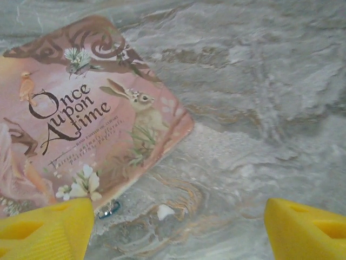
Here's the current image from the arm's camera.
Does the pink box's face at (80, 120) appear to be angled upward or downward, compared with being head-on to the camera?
Up.

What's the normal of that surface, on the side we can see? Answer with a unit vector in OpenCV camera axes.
x=0.17, y=-0.31, z=-0.94

